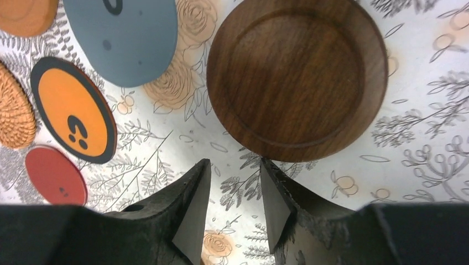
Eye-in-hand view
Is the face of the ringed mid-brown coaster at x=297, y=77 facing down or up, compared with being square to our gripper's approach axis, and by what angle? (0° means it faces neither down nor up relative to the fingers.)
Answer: 26° up
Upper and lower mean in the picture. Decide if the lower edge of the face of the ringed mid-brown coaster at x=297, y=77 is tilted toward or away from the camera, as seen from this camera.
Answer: away from the camera
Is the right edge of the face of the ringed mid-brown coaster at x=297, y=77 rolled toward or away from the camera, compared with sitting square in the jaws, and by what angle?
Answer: 19° toward the camera
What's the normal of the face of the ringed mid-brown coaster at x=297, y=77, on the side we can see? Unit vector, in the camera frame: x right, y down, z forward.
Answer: (-0.34, 0.38, -0.86)
